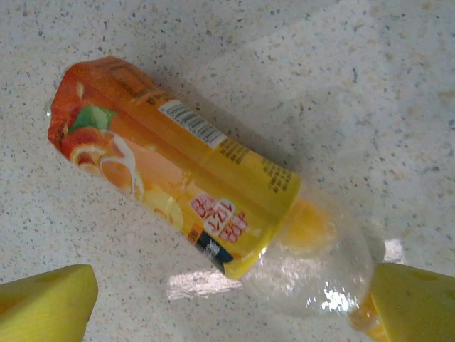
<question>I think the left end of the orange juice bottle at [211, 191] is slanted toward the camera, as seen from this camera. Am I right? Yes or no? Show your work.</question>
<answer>Ends: left [62, 76]; right [359, 303]
Axis, right to left (right, down, forward): [-0.80, -0.60, 0.09]
Result: no</answer>
